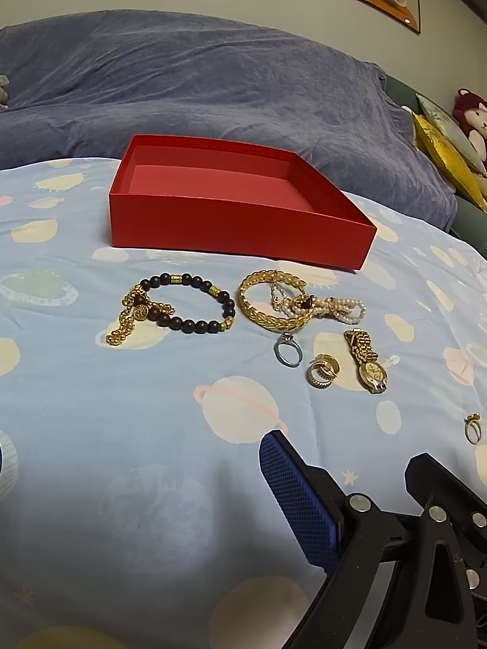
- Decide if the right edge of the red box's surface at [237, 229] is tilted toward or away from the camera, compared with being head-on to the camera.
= Away.
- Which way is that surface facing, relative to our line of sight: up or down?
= Down.
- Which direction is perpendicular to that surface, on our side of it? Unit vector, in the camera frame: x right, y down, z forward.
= [0.15, 0.72, -0.68]
